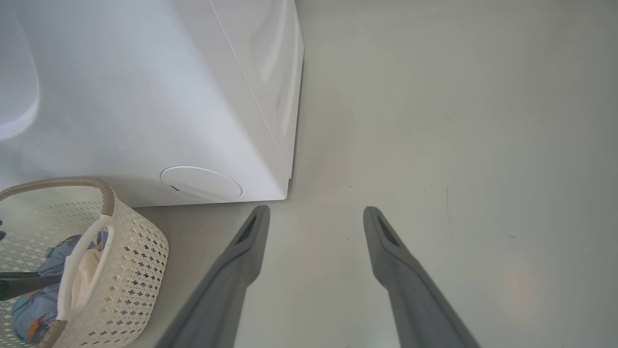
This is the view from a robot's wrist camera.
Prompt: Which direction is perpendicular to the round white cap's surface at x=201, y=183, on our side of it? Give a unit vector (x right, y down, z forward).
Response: x=-0.02, y=0.86, z=-0.50

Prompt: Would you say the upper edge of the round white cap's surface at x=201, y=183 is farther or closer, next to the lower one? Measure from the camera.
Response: closer

